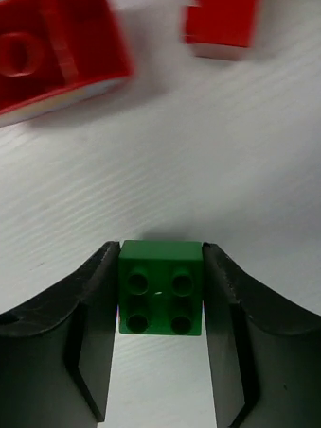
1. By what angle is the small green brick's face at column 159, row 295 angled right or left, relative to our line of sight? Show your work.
Normal (right, down, forward): (-0.06, 0.25, -0.97)
Result: left by 4 degrees
